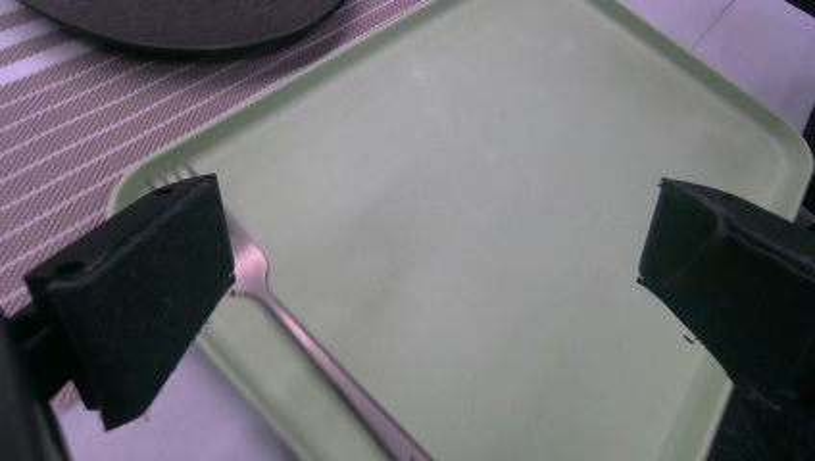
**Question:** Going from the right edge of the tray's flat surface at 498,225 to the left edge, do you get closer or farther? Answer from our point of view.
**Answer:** closer

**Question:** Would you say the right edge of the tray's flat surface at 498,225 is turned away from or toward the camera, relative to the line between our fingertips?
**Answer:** away

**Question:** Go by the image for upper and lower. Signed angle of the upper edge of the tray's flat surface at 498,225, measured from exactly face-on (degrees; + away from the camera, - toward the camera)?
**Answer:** 29

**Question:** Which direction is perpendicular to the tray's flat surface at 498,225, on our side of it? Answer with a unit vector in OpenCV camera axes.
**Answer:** x=0.21, y=-0.44, z=-0.87

